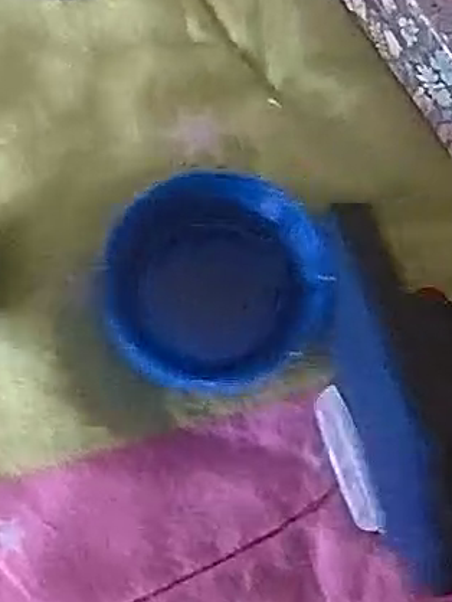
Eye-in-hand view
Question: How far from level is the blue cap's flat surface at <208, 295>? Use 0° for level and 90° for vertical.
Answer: 1 degree

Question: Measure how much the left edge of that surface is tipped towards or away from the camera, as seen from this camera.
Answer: 6 degrees towards

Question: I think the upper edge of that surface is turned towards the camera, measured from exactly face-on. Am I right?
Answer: no

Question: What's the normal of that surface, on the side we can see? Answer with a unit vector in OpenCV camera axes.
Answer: [0.13, -0.22, -0.97]

